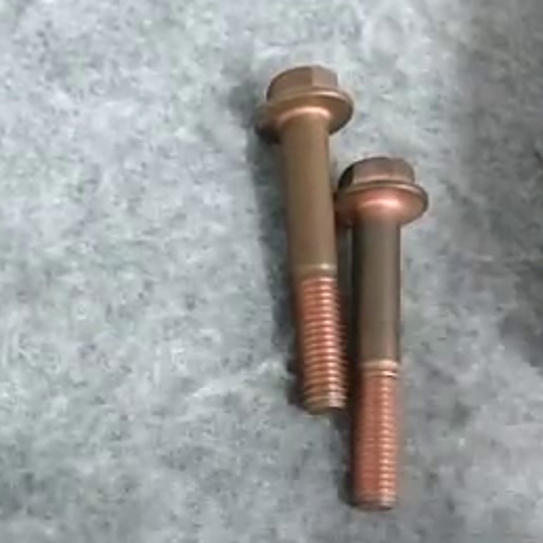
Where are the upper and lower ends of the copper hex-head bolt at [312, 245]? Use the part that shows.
[296, 68] and [327, 411]
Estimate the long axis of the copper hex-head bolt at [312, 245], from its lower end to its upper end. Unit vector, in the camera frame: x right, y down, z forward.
(-0.09, -0.90, 0.42)
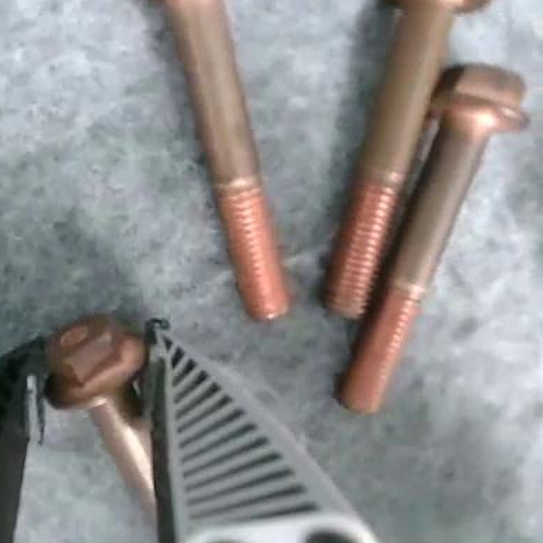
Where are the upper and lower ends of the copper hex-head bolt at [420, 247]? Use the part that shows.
[491, 66] and [355, 411]
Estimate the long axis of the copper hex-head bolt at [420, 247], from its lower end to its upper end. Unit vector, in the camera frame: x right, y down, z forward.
(0.34, -0.94, -0.01)
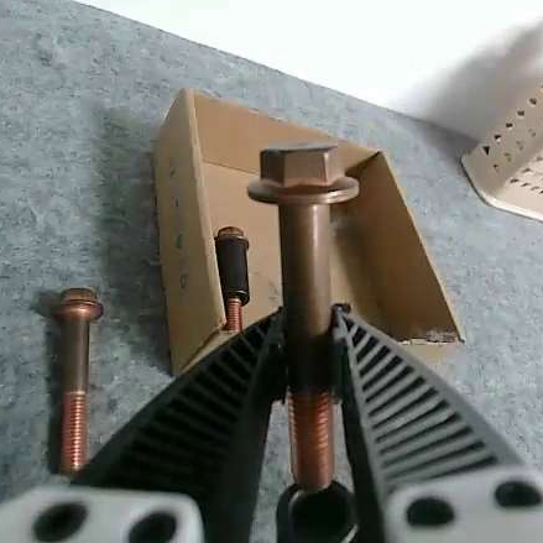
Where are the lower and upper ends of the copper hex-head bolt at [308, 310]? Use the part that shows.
[313, 489] and [302, 143]
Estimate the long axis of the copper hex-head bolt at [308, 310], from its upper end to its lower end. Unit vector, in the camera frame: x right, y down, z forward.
(0.05, 0.94, 0.34)
